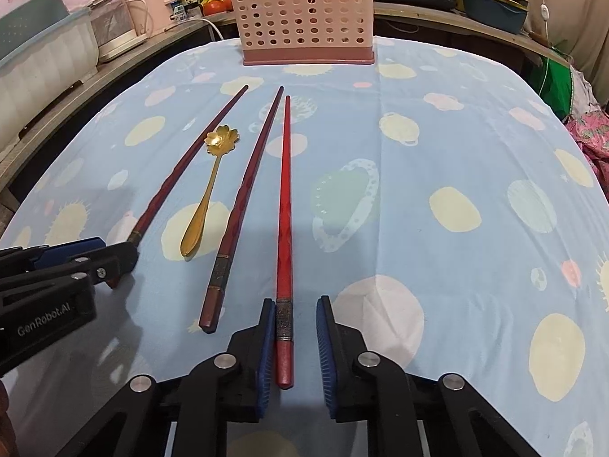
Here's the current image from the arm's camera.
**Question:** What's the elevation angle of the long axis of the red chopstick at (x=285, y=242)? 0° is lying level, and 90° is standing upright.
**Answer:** 1°

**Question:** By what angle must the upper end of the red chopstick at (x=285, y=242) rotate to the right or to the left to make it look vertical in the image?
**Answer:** turn it 1° left

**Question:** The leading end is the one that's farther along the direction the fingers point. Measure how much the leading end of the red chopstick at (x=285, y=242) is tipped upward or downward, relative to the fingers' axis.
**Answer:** 39° up

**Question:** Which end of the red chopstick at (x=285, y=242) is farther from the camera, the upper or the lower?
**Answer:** upper

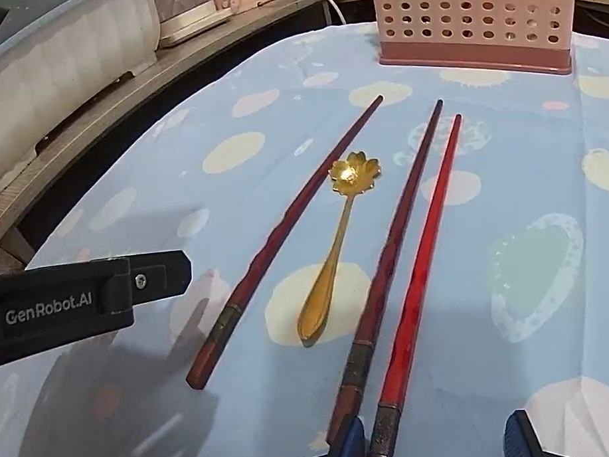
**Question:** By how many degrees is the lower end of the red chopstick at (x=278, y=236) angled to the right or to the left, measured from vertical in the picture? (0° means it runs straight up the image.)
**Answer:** 33° left

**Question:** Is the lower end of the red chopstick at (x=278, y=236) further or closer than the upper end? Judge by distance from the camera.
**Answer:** closer

